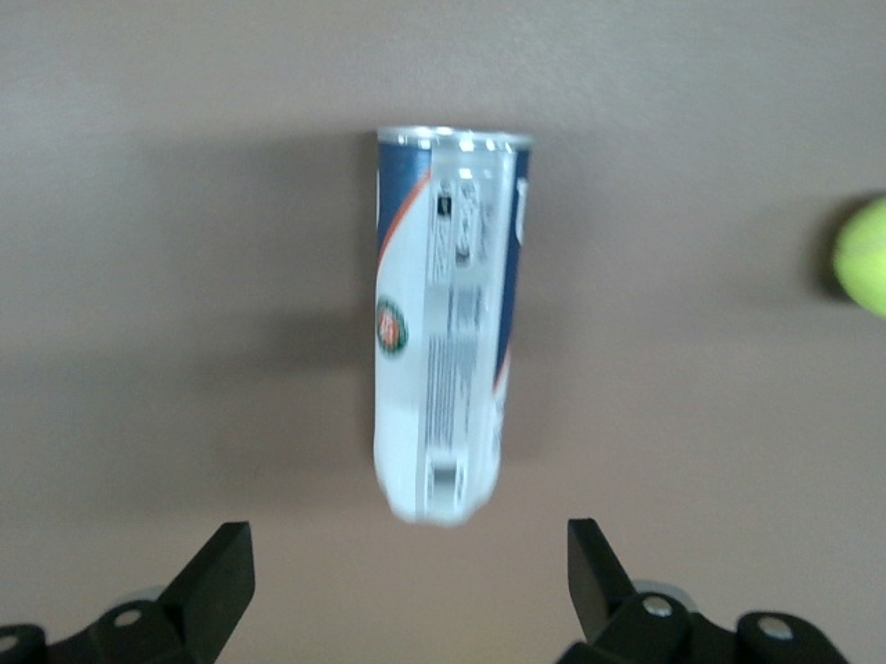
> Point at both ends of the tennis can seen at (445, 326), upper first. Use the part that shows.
(457, 127) and (432, 524)
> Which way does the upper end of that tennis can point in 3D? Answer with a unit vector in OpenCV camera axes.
x=0.06, y=-0.94, z=-0.35
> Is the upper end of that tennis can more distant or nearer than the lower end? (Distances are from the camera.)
Nearer.
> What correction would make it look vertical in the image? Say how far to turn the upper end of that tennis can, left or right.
Turn it 4 degrees left.
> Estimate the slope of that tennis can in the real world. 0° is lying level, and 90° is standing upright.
1 degree.
